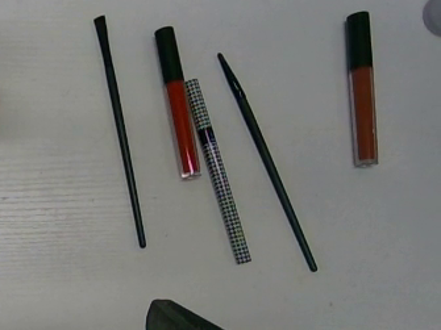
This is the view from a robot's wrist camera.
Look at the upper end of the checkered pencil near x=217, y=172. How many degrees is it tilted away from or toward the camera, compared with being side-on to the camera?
Away by 4 degrees.
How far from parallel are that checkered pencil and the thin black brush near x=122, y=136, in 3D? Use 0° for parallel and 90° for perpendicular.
5 degrees.
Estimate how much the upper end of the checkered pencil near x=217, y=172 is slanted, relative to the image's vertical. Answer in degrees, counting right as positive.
-16
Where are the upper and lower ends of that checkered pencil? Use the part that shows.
x=190, y=79 and x=243, y=263
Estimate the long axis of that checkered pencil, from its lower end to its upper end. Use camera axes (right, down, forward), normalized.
(-0.29, -0.95, 0.09)
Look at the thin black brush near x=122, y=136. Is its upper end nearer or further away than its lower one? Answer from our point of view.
Further away.
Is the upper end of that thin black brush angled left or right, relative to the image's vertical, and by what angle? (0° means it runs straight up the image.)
Left by 11 degrees.
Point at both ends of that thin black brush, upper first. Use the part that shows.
x=98, y=16 and x=143, y=247
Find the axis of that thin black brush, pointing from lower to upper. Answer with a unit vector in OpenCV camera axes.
(-0.21, -0.97, 0.13)
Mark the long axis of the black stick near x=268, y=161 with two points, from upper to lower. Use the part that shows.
x=220, y=52 and x=315, y=271
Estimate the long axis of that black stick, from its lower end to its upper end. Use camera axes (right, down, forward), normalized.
(-0.39, -0.92, 0.07)
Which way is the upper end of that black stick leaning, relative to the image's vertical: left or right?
Left.
